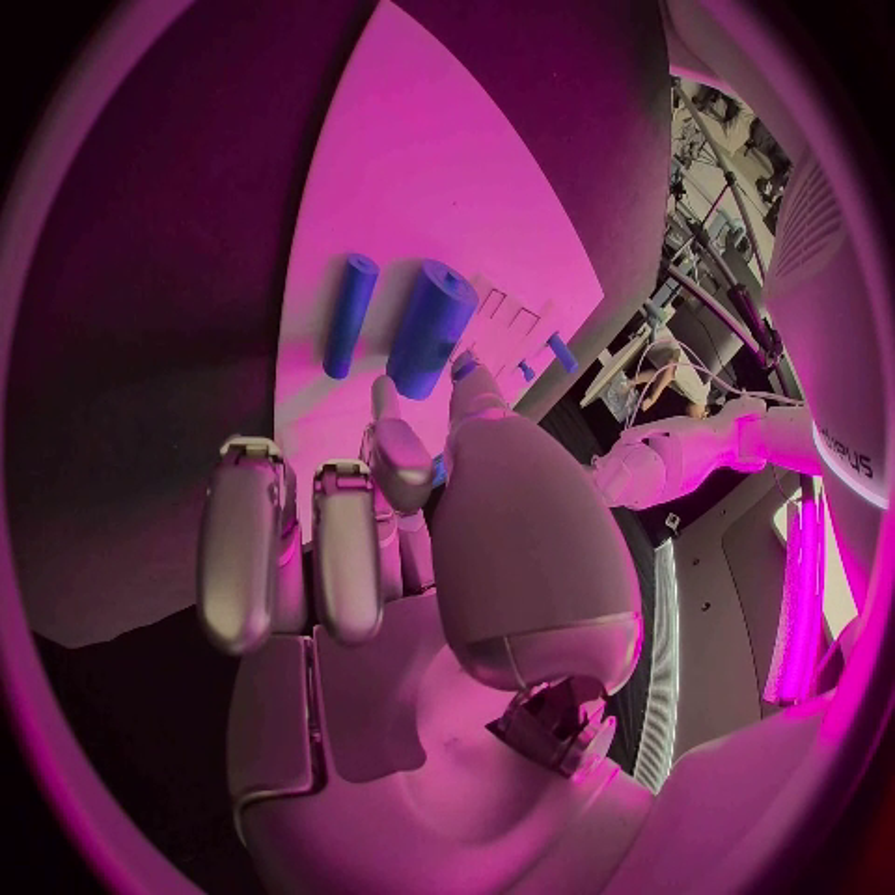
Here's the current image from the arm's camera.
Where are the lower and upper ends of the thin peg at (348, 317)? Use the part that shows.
(331, 377) and (367, 258)
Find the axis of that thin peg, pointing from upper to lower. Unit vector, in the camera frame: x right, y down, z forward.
x=-0.53, y=0.57, z=0.63
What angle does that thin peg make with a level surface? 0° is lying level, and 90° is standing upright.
0°.
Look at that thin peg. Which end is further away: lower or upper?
Lower.
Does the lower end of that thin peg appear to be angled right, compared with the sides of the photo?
No.
